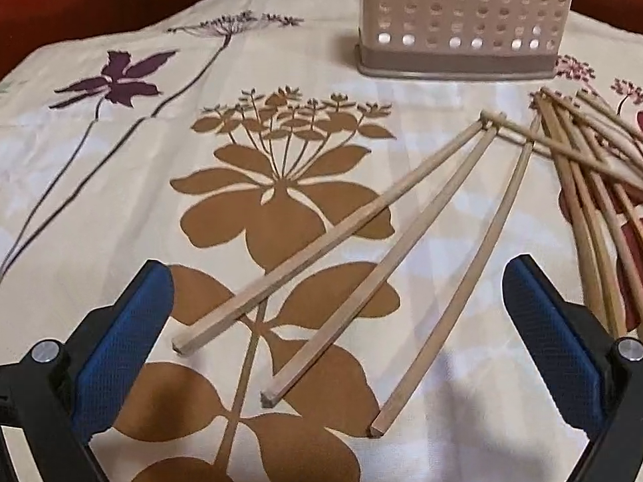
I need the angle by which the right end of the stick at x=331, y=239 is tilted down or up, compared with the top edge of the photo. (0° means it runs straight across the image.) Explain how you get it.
Ends: right x=483, y=121; left x=173, y=348
Result: up by 36 degrees
